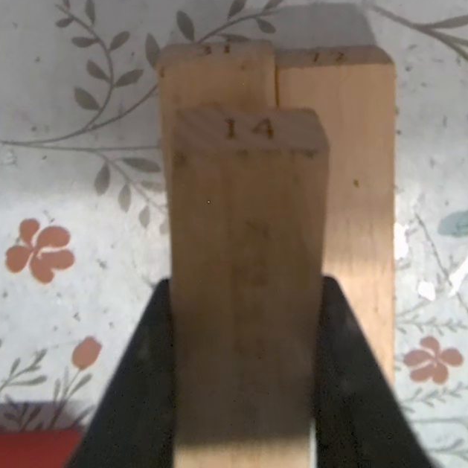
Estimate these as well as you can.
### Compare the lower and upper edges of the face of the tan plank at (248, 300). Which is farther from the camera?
lower

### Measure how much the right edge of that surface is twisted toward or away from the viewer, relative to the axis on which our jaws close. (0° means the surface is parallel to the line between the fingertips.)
0°

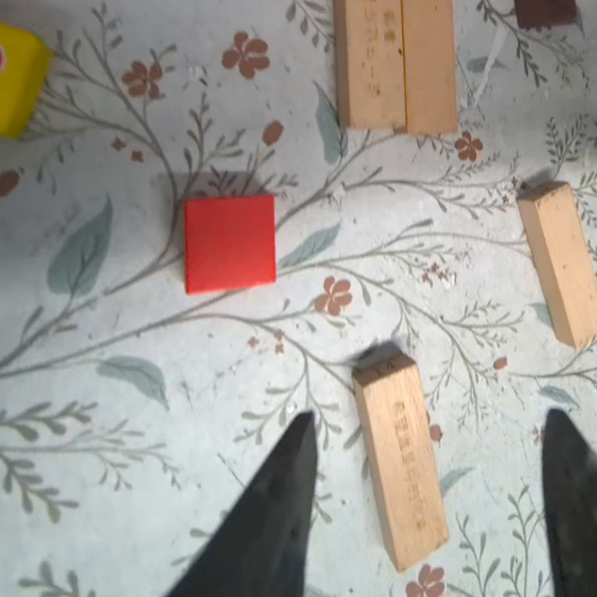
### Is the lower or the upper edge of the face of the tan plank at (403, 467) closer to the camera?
upper

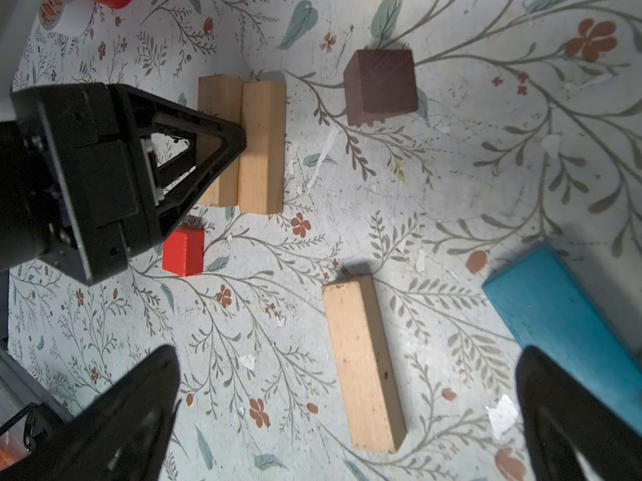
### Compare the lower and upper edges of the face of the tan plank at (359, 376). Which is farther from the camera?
lower

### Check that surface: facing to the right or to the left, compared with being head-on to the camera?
left

